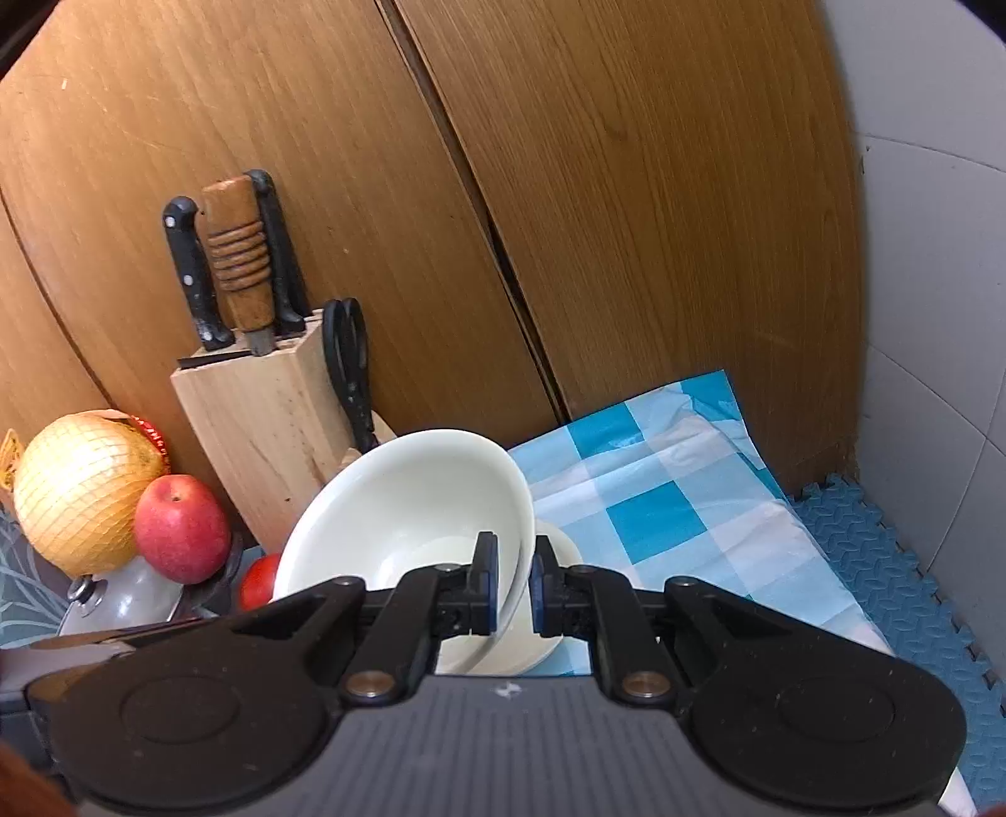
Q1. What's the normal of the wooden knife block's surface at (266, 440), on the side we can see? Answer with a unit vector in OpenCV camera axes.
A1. [-0.04, 0.54, -0.84]

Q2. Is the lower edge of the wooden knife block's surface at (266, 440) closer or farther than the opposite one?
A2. Farther

